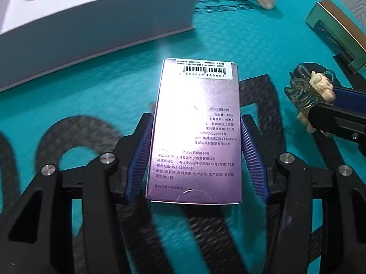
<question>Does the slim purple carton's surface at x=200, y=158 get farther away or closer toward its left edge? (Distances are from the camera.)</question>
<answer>closer</answer>
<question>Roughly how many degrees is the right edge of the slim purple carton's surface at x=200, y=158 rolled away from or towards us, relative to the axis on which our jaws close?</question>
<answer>away from us by 7°</answer>
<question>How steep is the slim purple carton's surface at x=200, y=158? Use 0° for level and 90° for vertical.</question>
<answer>4°</answer>
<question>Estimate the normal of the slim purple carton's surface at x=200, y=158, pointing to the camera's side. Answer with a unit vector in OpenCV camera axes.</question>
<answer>x=0.08, y=-0.20, z=-0.98</answer>
